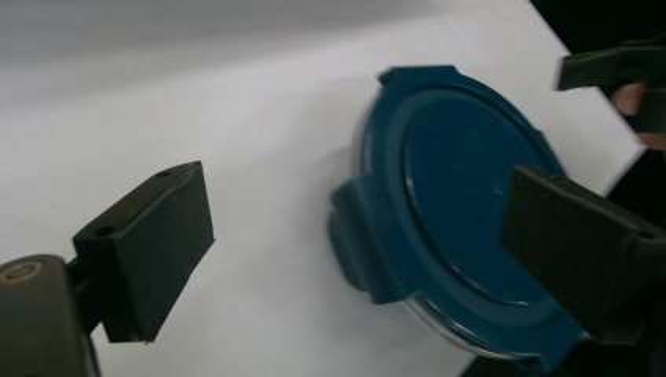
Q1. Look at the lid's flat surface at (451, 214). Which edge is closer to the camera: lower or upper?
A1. lower

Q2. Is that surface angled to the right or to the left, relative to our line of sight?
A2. right

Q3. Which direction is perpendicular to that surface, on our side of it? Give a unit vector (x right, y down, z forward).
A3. x=0.40, y=-0.38, z=-0.84

